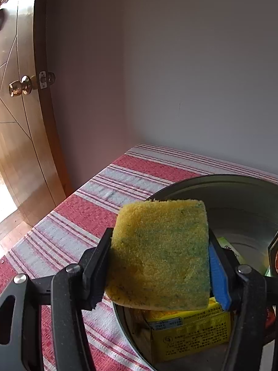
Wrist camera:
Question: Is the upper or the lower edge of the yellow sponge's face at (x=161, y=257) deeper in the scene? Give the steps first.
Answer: Normal (right, down, forward): x=-0.09, y=-0.60, z=-0.79
Result: Upper

